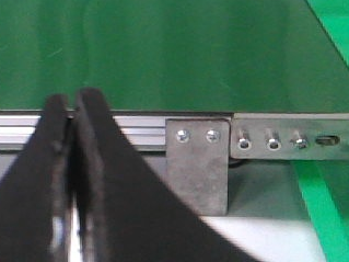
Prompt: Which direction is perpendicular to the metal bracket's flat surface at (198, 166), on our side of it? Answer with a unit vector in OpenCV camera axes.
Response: (0.06, 0.66, -0.75)

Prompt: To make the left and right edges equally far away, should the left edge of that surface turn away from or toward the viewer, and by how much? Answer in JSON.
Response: {"turn": "away", "degrees": 7}

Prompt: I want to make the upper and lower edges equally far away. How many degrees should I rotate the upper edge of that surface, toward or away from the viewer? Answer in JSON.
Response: {"turn": "away", "degrees": 44}

